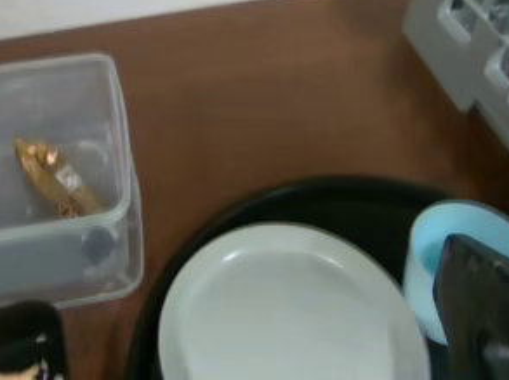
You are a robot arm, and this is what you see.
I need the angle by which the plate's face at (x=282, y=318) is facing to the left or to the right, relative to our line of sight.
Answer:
to the right by 7°
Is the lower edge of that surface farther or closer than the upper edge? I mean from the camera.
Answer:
closer
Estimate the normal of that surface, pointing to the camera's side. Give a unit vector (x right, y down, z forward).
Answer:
[0.07, -0.57, -0.82]
